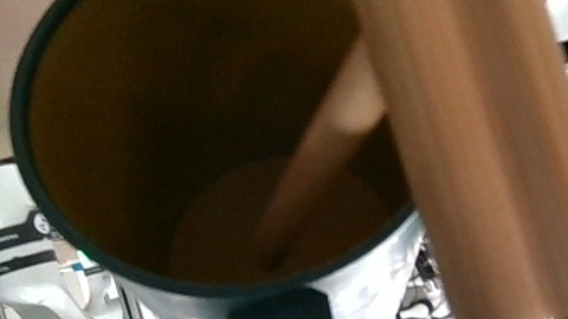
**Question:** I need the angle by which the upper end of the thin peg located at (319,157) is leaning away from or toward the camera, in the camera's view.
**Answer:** toward by 53°

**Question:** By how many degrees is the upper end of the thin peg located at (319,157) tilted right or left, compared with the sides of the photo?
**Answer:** right by 31°

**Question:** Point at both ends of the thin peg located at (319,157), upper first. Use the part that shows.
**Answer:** (383,49) and (256,263)

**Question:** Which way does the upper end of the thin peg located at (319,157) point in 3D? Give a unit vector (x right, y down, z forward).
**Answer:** [0.28, -0.55, -0.79]

